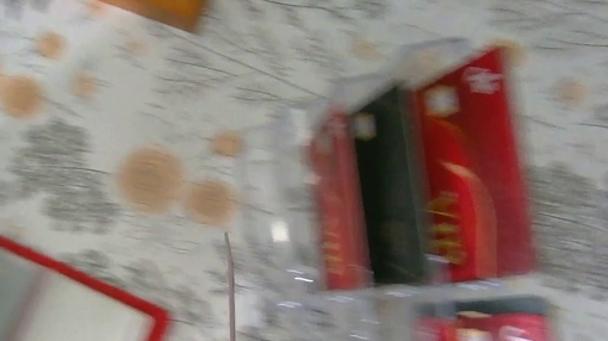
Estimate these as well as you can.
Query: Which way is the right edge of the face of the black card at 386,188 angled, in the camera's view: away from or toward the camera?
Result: Toward
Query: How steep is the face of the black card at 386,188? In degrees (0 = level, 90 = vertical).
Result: 52°
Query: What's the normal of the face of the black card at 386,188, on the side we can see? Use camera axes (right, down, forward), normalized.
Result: [-0.74, -0.11, -0.66]
